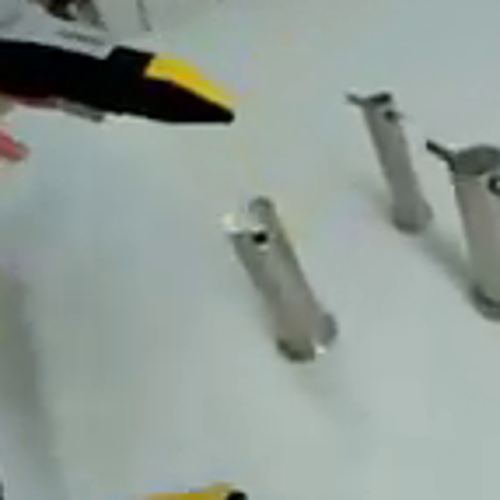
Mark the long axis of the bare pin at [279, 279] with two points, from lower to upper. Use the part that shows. [317, 354] and [243, 203]
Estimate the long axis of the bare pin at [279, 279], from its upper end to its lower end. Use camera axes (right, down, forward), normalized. [0.36, 0.74, 0.57]
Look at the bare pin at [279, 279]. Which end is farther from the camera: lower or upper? lower
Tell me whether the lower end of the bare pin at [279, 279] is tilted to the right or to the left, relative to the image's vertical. right
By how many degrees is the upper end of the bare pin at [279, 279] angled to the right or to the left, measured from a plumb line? 0 deg
